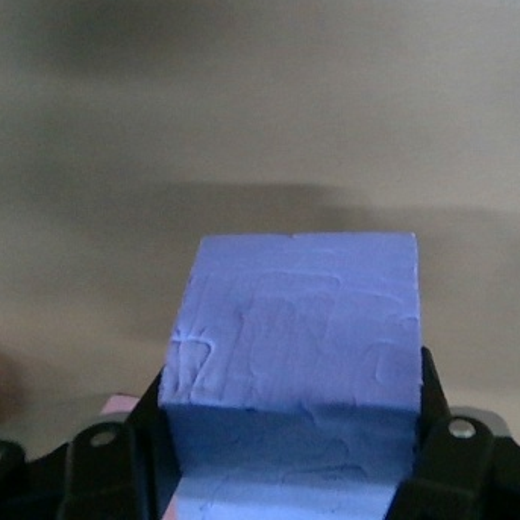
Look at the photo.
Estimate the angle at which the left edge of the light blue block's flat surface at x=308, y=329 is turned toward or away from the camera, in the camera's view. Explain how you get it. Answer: Normal (right, down, forward): [-0.12, -0.71, -0.69]
Result: away by 5°
